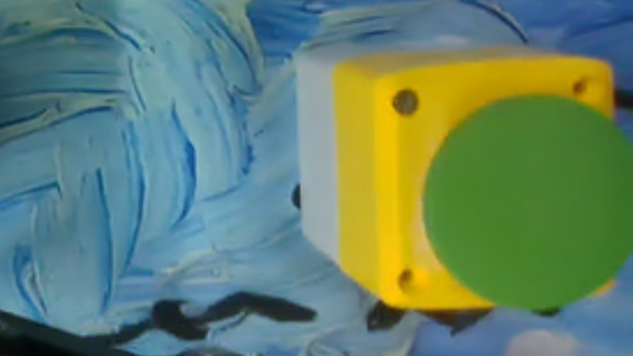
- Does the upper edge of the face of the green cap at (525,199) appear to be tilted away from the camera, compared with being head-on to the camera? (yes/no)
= no
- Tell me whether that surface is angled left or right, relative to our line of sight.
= right
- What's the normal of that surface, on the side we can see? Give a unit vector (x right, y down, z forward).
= x=0.29, y=0.24, z=-0.92
